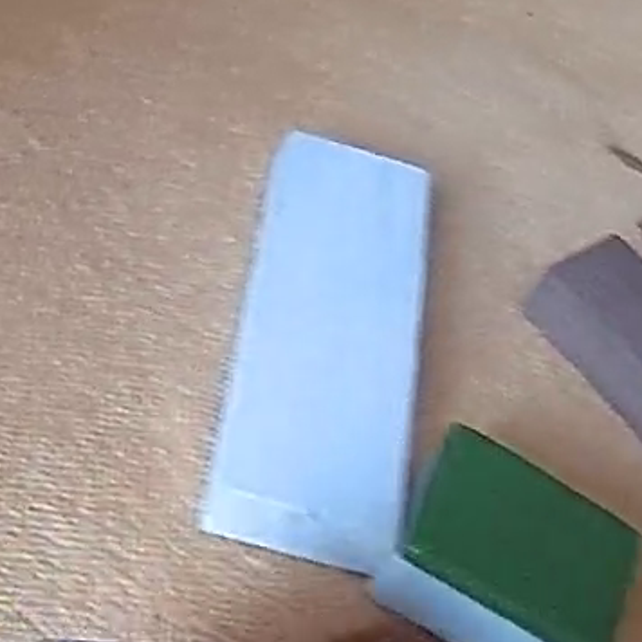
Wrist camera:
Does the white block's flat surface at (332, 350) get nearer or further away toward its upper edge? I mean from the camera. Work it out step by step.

Normal (right, down, forward): [0.26, -0.62, -0.74]
Result: further away

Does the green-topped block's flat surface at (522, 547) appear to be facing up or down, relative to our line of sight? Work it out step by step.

Normal (right, down, forward): [0.28, -0.59, -0.75]
Result: up

